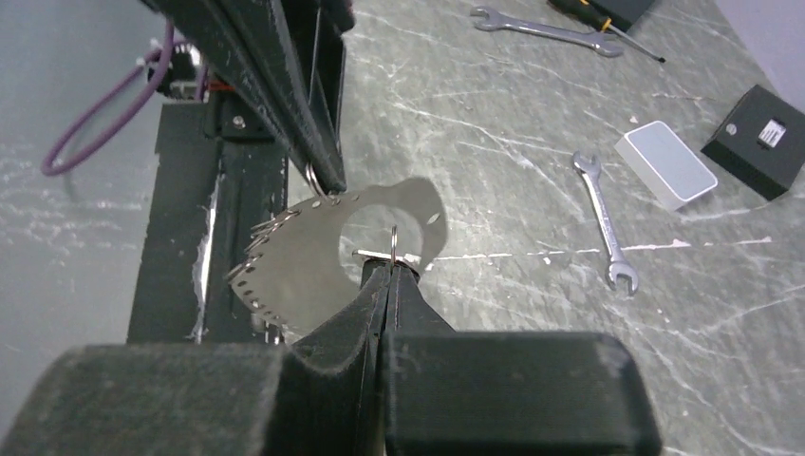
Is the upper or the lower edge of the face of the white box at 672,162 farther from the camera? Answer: upper
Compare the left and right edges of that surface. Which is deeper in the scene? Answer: right
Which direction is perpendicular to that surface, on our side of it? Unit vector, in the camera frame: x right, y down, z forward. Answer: [0.09, -0.42, -0.90]
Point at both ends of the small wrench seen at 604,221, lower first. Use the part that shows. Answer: 628,295 and 582,149
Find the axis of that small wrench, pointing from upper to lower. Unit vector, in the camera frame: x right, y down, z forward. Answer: [0.05, 0.89, -0.46]
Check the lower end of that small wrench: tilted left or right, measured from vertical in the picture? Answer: right
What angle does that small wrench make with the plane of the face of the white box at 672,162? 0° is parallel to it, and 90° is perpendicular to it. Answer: 3 deg
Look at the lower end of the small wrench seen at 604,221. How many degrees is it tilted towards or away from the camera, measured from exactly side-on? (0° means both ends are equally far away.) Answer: towards by 24 deg
